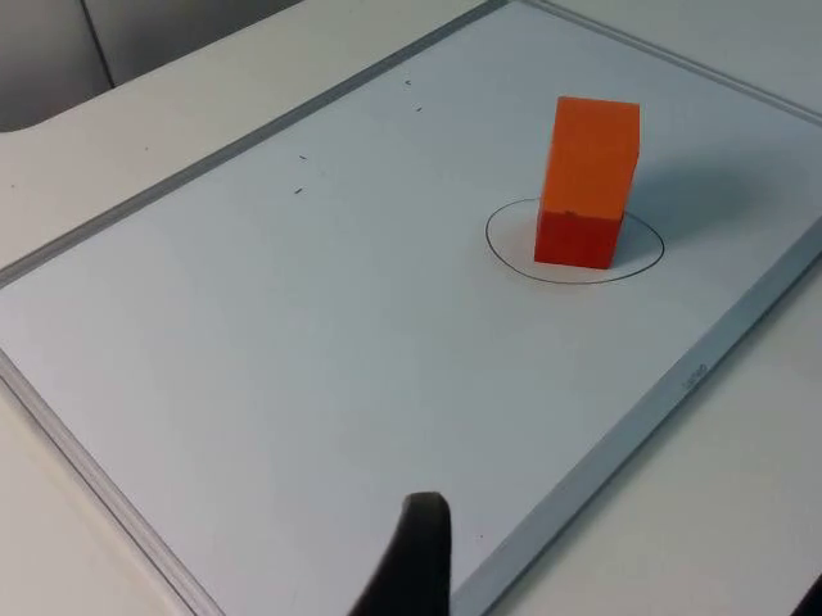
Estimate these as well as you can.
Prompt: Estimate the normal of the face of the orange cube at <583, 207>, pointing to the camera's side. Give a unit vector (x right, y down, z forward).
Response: [-0.21, 0.74, -0.63]

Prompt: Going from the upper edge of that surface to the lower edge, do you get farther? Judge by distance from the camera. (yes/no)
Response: Yes.

